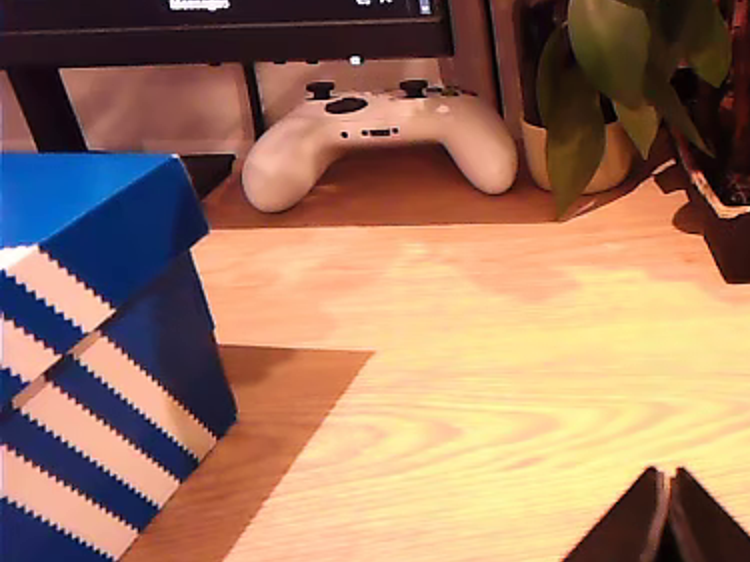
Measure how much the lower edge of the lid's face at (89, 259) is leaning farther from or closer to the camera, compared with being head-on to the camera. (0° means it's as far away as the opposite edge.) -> 1° farther.
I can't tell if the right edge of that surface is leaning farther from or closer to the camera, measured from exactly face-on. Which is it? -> Farther.
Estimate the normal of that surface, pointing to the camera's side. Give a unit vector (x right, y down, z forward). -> [0.90, 0.02, -0.43]
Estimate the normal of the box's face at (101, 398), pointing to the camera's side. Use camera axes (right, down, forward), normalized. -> [0.92, 0.11, -0.37]
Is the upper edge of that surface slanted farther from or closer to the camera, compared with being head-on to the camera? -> Closer.
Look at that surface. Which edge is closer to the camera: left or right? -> Left.
